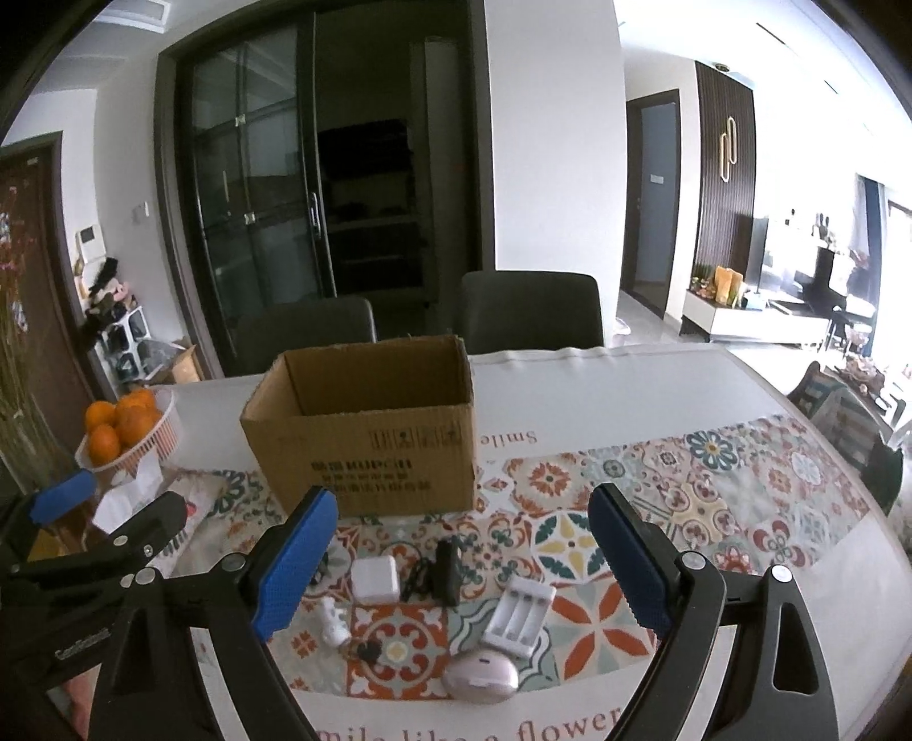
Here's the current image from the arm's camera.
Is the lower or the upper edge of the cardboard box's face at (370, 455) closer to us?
upper
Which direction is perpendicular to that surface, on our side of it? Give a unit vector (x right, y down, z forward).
(0.06, 0.52, -0.85)
